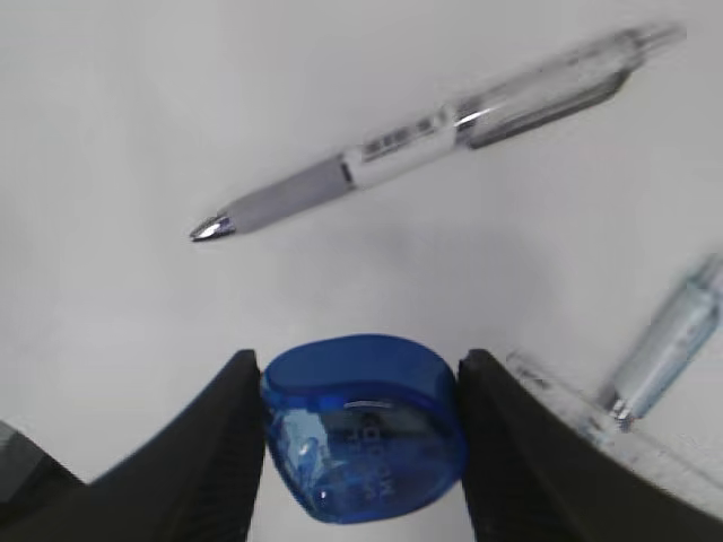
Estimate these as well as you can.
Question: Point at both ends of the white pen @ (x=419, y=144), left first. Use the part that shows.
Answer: (x=190, y=236) and (x=685, y=35)

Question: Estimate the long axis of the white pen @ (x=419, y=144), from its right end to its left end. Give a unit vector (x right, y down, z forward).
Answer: [-0.92, 0.34, 0.21]

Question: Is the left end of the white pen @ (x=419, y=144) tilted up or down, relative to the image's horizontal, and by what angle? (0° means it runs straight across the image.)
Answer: down by 22 degrees

